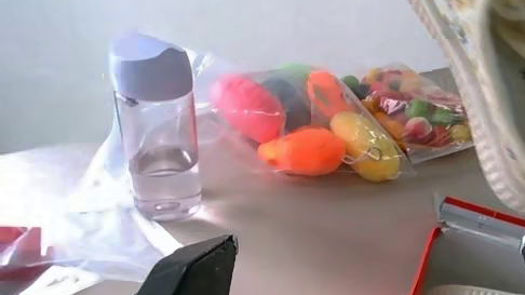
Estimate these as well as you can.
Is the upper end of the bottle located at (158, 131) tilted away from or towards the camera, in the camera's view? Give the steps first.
Ends: upper (143, 33); lower (172, 220)
Axis, lower to upper (right, down, forward): (-0.02, -0.95, -0.32)
Result: towards the camera
